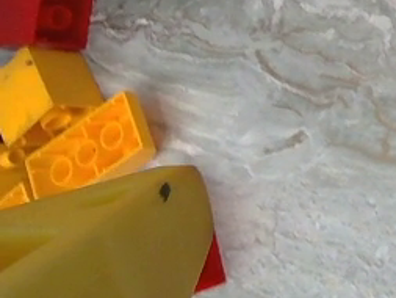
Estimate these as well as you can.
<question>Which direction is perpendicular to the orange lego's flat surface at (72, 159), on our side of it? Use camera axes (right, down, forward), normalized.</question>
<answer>x=-0.59, y=0.08, z=-0.80</answer>
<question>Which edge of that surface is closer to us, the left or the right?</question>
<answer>Right.</answer>
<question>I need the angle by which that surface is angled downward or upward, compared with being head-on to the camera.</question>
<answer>Down by 5°.</answer>
